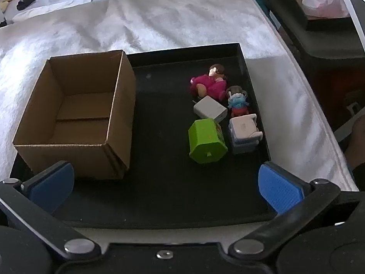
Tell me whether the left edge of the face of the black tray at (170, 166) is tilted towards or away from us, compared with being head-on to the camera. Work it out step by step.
Normal (right, down, forward): (-0.09, -0.58, -0.81)
Result: away
